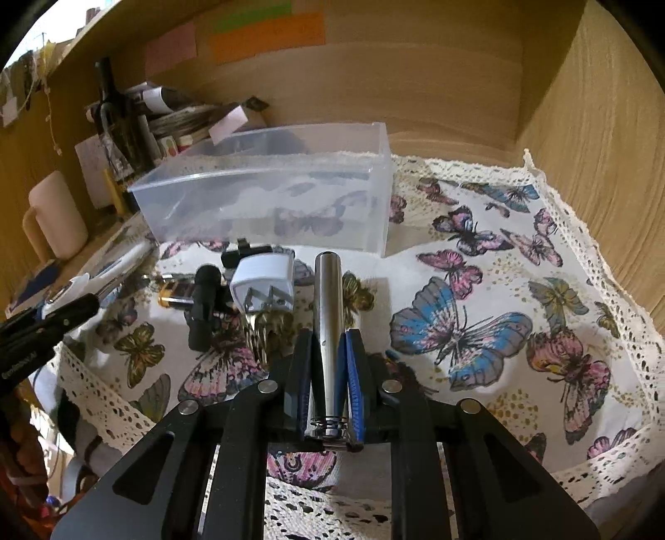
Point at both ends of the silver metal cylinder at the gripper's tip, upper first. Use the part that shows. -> (327,251) and (327,439)
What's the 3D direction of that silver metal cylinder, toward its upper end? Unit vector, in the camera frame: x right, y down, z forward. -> x=-0.02, y=-0.72, z=0.69
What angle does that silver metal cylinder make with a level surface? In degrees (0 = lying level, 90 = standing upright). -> 4°
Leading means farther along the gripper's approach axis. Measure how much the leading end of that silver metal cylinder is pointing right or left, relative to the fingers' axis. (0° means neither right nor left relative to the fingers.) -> 0°
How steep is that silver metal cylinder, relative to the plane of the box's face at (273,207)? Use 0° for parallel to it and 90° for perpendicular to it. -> 80°
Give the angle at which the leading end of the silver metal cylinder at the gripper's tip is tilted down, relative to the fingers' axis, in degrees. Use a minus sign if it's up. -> -33
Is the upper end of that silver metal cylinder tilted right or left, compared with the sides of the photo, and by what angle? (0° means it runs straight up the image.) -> 0°
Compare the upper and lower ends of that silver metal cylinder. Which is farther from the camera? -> The upper end
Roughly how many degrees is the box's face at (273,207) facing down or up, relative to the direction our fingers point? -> 33° down
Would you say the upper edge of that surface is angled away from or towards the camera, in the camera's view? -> Towards the camera
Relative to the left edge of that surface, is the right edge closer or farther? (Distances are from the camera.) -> Closer
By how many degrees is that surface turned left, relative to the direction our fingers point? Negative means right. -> 12
